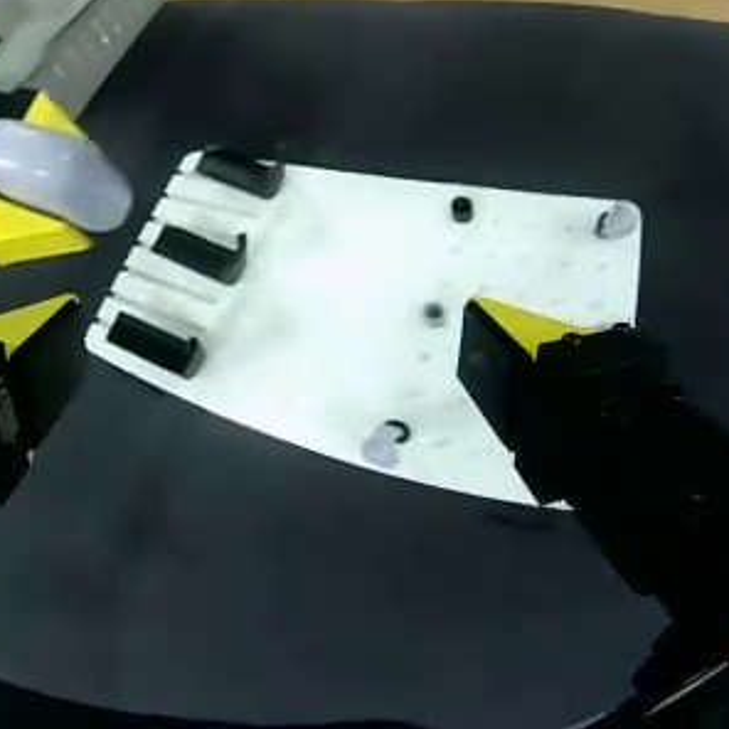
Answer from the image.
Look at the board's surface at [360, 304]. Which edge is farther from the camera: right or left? left
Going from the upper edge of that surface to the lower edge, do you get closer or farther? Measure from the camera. closer
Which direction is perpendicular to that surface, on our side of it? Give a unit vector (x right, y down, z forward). x=-0.21, y=-0.24, z=-0.95
